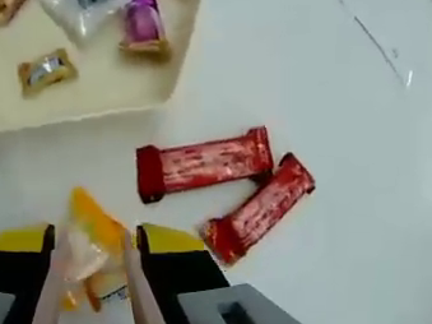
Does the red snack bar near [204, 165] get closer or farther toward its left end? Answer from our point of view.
Closer
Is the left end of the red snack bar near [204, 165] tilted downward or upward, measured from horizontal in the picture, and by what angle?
Down by 10 deg
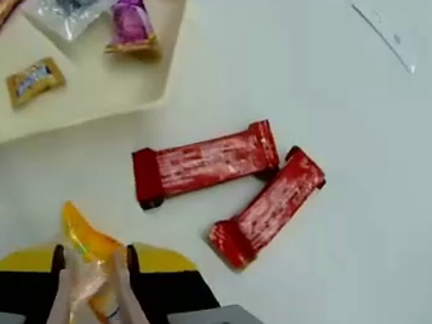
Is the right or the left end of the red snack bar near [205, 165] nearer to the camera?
Left
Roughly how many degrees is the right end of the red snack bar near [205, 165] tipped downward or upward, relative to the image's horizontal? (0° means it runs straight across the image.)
Up by 16 deg
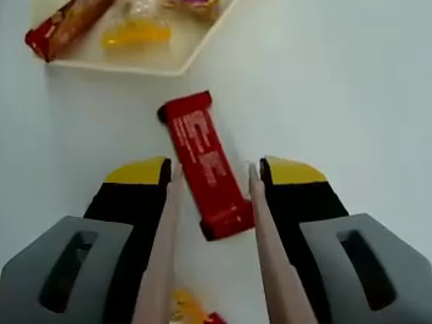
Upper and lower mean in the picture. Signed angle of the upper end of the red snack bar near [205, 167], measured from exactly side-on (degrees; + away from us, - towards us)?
-3
